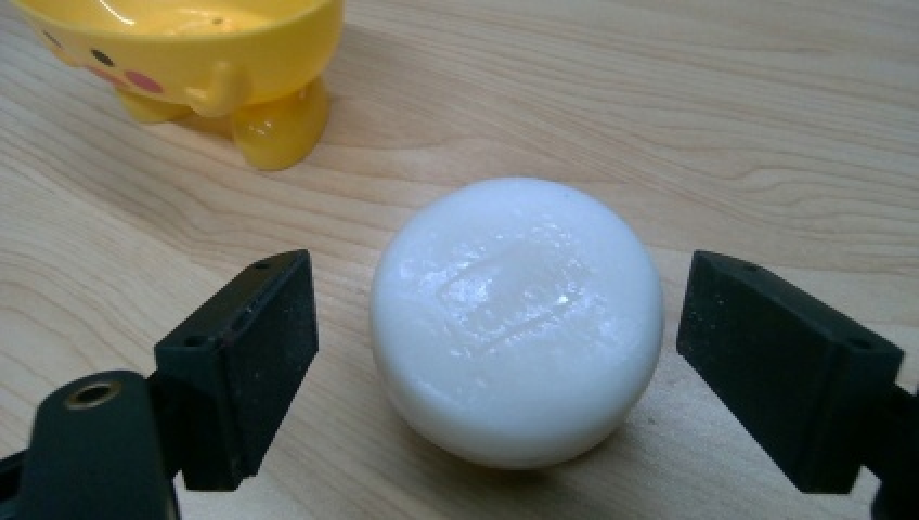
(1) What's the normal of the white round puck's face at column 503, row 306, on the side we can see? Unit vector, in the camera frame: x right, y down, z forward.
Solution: [-0.06, -0.46, -0.88]
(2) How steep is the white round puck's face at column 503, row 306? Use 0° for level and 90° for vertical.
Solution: 2 degrees
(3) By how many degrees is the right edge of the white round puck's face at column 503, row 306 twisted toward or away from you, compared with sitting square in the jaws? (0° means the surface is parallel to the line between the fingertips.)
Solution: Toward by 4 degrees
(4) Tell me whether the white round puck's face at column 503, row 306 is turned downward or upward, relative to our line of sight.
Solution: Up
